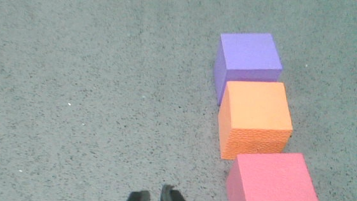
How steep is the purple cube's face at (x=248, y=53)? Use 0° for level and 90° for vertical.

1 degree

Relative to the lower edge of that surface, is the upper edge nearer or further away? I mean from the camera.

further away

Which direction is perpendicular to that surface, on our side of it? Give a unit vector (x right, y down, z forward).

[0.04, -0.66, -0.75]

